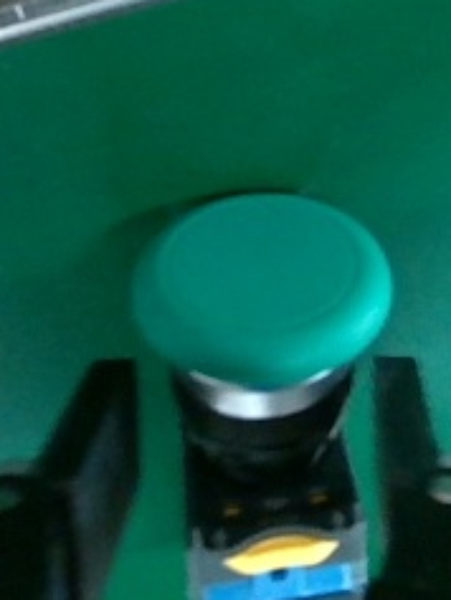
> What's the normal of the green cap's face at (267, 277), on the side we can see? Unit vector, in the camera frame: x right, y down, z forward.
[-0.07, -0.69, -0.72]
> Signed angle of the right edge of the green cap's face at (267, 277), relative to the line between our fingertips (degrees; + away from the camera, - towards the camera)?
0
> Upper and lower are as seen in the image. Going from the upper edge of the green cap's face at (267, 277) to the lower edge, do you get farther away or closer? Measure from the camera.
closer
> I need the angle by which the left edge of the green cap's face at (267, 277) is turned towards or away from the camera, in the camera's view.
away from the camera by 3°
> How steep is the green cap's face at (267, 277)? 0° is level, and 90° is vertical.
85°
